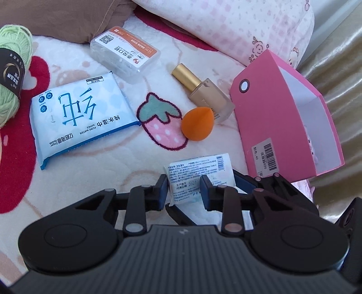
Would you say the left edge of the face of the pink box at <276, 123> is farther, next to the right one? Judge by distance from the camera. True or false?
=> True.
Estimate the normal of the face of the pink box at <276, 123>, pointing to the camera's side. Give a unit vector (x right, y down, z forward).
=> [-0.90, -0.05, -0.42]
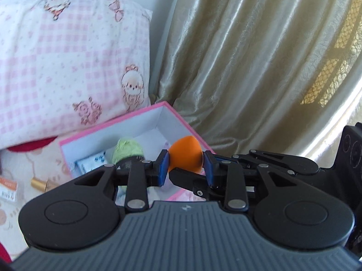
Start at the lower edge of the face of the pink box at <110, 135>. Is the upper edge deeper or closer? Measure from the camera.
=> Closer.
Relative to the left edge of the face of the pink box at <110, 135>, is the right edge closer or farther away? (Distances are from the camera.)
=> Farther away.
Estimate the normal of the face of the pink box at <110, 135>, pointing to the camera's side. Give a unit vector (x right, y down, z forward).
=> [0.64, 0.70, -0.30]
